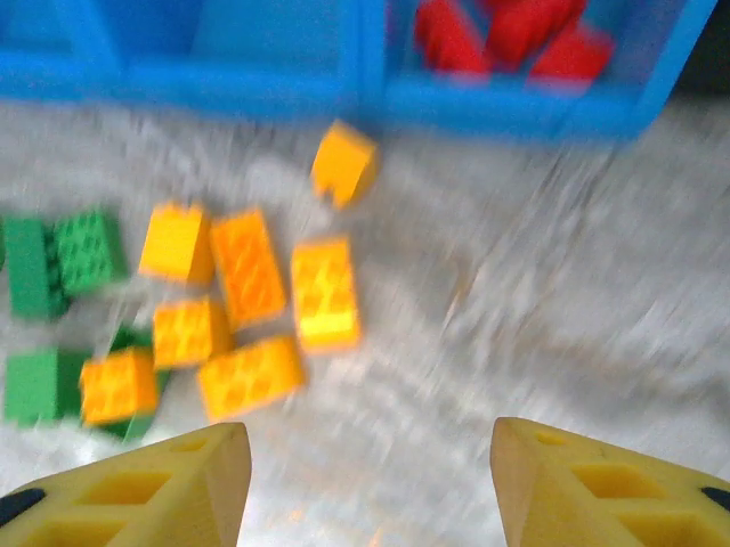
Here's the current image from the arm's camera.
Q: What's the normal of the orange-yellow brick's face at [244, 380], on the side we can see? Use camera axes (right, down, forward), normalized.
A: x=-0.07, y=-0.17, z=-0.98
